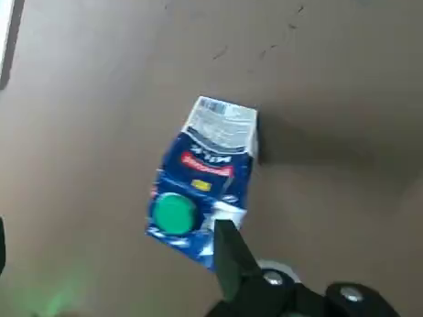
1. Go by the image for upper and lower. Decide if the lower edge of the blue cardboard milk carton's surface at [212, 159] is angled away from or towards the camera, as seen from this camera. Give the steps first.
Normal (right, down, forward): (0.26, -0.82, -0.51)
Result: Towards the camera
